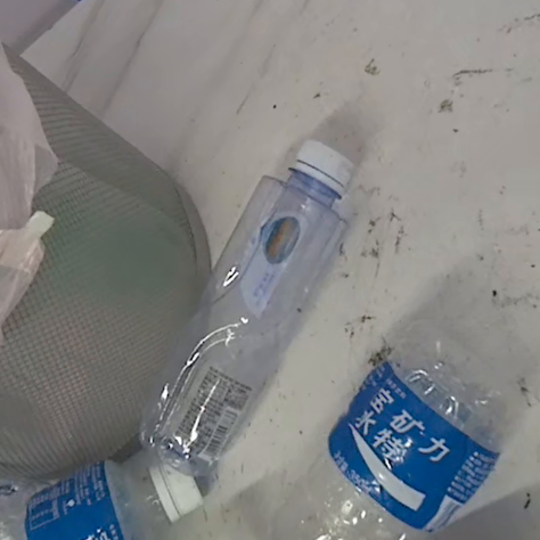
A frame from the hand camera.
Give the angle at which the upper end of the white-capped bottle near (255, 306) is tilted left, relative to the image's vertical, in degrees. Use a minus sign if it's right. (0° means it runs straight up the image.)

-27

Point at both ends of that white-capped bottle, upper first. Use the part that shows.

(334, 149) and (173, 466)

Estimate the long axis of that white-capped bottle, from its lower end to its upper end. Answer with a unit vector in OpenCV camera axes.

[0.48, -0.88, 0.01]

